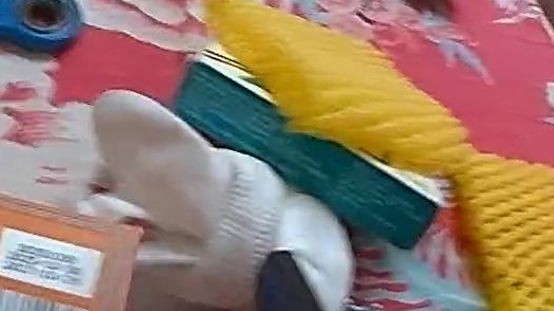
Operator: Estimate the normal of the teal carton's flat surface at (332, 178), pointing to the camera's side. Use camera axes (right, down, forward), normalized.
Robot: x=-0.08, y=0.34, z=-0.94
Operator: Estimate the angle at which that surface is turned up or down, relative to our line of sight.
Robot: Down by 22°.
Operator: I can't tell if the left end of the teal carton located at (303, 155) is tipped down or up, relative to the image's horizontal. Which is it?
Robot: Up.
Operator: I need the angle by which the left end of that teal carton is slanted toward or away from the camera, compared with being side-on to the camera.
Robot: Toward by 11°.
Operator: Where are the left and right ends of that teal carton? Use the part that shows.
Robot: (181, 77) and (424, 235)
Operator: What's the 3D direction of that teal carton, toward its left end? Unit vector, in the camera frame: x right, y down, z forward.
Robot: x=-0.83, y=-0.53, z=-0.14
